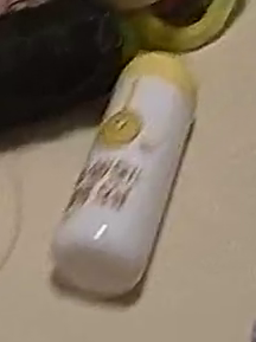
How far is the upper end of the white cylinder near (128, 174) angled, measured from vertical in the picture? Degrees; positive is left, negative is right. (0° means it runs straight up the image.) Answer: -18
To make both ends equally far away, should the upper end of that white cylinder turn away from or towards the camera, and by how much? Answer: turn it 40° towards the camera
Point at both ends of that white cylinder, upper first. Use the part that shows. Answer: (166, 53) and (89, 294)
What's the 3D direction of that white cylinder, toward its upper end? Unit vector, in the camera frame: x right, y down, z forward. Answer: (0.24, -0.75, 0.62)
